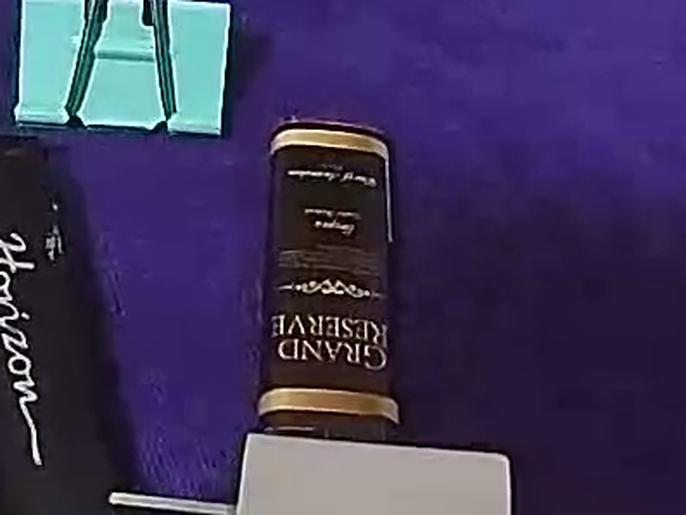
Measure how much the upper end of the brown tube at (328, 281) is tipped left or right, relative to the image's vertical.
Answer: Left by 1°.
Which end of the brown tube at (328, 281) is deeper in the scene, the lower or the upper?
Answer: Upper.
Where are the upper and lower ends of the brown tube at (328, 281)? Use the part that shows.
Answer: (324, 122) and (331, 441)
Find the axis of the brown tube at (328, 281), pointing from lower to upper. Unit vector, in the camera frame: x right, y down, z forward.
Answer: x=-0.03, y=-0.83, z=0.56
